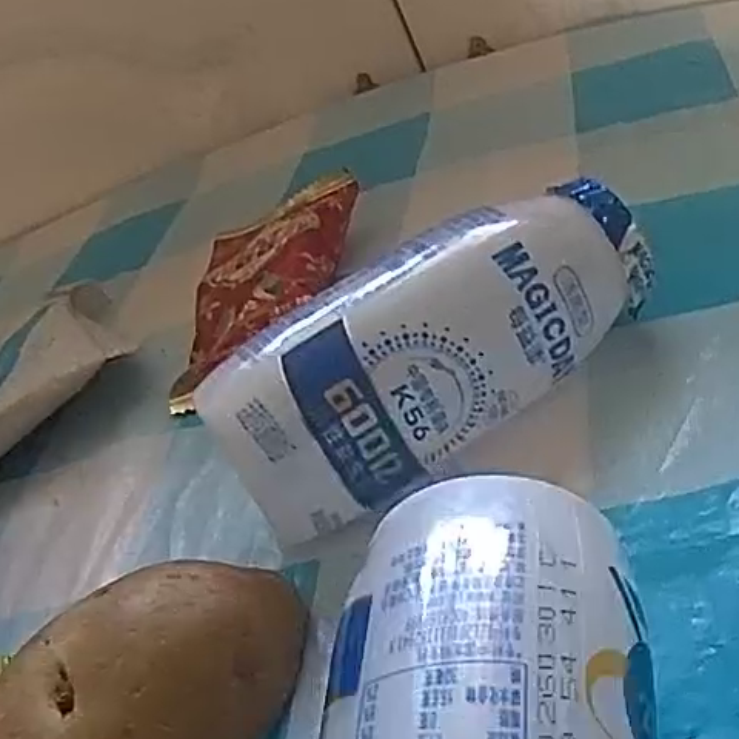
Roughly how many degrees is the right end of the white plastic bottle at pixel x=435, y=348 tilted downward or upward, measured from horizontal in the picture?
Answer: Upward by 35°
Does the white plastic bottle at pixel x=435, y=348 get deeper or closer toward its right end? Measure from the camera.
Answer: Deeper
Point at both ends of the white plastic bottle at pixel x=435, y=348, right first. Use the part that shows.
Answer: x=632, y=216 and x=244, y=486
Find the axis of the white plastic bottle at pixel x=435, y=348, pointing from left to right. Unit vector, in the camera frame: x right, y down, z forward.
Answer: [0.80, -0.57, 0.19]
